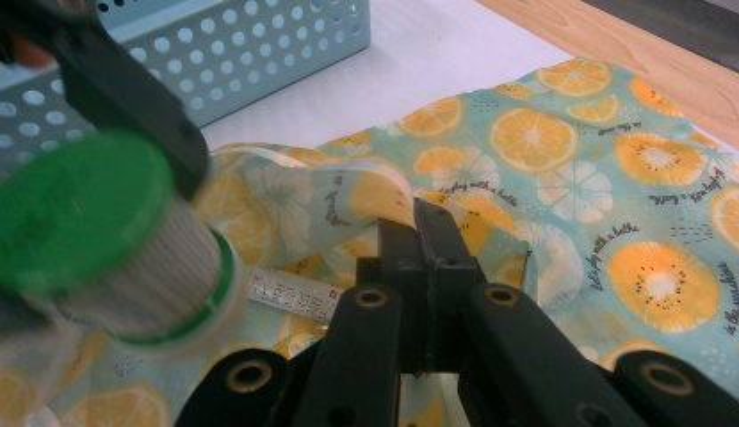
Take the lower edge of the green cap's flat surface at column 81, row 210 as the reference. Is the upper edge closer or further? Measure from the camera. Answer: Further.
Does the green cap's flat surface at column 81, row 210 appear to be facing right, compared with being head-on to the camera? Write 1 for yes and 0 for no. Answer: 0
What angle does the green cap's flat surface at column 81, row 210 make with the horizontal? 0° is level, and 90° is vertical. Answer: 2 degrees.
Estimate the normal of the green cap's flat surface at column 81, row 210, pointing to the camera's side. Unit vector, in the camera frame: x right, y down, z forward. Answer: (-0.14, -0.52, -0.84)
